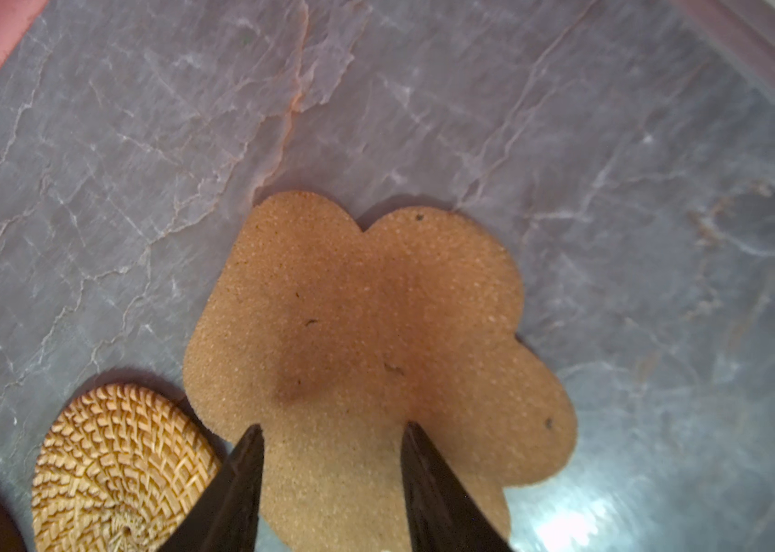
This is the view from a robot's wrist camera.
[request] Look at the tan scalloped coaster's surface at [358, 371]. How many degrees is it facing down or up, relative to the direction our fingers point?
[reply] Up by 27 degrees
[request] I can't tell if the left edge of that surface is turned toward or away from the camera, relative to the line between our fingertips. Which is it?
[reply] Away from the camera
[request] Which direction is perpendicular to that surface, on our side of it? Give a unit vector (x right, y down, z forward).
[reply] [-0.06, 0.00, -1.00]
